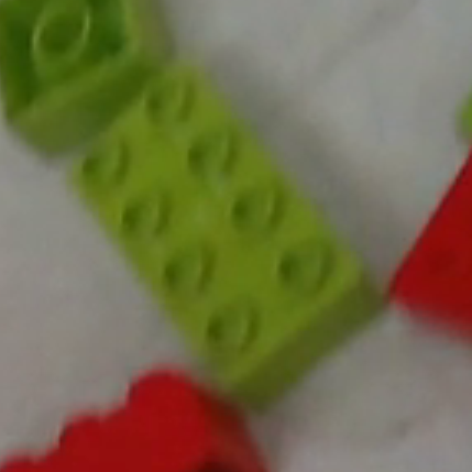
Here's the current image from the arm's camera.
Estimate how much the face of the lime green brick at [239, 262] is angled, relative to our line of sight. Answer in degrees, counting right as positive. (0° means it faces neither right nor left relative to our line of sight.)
-22
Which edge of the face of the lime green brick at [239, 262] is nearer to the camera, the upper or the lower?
the lower edge
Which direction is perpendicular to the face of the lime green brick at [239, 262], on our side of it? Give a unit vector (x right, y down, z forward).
[-0.35, -0.37, -0.86]
